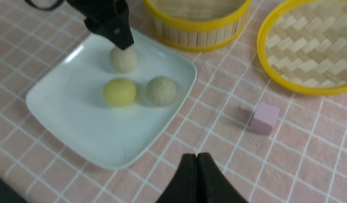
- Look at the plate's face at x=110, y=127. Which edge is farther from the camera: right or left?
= left
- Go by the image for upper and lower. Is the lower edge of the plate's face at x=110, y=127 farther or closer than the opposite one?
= closer
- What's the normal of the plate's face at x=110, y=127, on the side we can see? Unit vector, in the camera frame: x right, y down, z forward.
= [-0.08, -0.51, -0.86]
